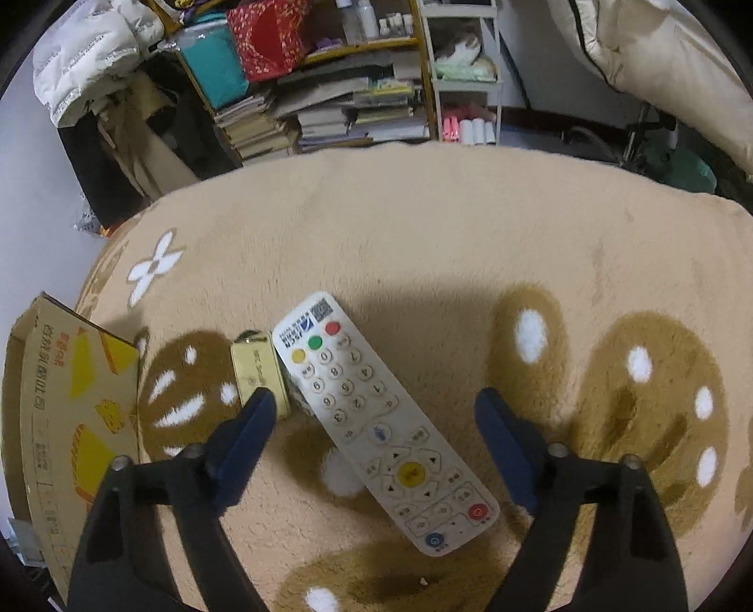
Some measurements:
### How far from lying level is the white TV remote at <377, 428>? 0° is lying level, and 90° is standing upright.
5°

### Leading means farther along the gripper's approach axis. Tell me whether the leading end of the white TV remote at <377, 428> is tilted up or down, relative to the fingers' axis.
Up

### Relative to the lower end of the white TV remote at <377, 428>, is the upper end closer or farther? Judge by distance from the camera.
Farther

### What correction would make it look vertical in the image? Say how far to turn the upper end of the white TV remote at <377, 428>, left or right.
Turn it 36° right

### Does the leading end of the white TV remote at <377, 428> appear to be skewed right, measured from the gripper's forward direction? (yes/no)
No

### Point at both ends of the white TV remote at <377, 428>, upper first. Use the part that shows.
<294, 304> and <469, 543>

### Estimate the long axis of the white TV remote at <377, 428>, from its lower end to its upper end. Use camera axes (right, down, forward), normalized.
x=-0.57, y=-0.70, z=0.44

